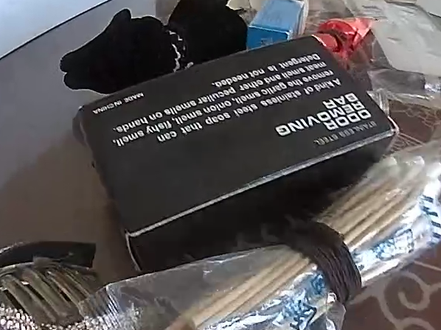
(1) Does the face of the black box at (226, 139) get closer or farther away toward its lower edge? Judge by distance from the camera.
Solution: closer
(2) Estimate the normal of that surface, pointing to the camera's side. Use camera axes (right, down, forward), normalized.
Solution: (0.00, -0.58, -0.82)
